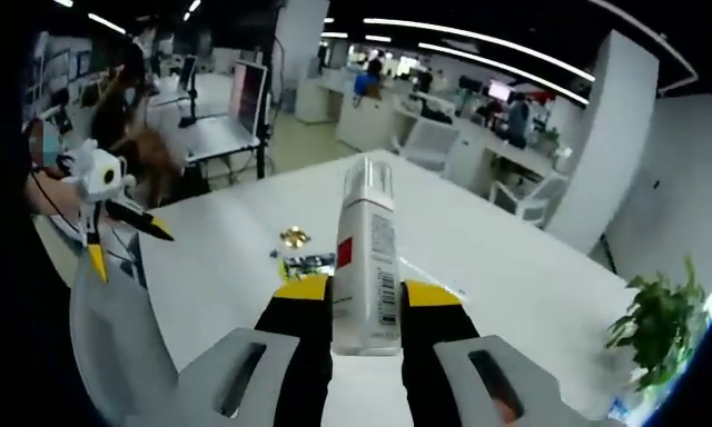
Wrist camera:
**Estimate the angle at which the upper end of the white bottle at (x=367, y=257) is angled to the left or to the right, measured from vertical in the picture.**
to the right by 1°

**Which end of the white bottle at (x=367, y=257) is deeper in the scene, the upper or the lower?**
the upper end

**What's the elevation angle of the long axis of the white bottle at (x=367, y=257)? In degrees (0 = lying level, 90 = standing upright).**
17°

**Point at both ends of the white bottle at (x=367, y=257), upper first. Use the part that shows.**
(x=369, y=157) and (x=366, y=355)

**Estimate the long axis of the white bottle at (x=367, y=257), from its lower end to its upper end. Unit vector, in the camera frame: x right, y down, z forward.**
(0.05, -0.80, 0.60)

